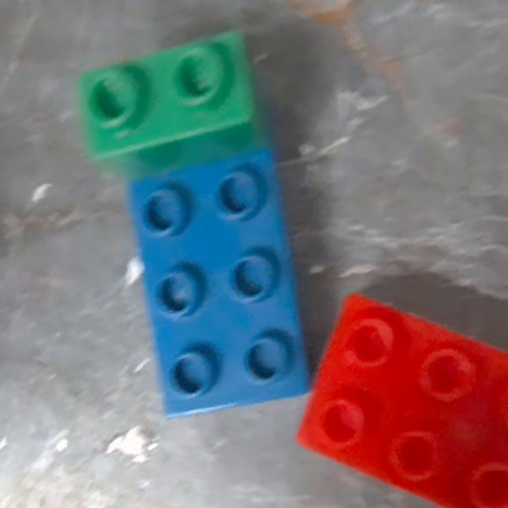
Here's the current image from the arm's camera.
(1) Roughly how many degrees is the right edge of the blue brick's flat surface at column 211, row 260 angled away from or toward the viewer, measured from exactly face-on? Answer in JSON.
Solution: {"direction": "toward", "degrees": 13}
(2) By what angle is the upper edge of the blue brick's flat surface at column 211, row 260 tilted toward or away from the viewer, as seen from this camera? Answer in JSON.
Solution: {"direction": "away", "degrees": 6}
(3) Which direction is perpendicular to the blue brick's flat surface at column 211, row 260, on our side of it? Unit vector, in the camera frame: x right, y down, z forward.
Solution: x=-0.16, y=-0.11, z=-0.98
